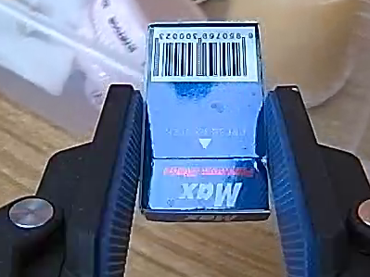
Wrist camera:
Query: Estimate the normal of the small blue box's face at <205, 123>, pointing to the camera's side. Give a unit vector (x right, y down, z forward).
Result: (-0.02, -0.31, -0.95)
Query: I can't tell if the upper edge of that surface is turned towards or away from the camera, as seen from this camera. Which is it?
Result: Away.
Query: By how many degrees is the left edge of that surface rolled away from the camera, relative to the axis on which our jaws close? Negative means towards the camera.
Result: 0
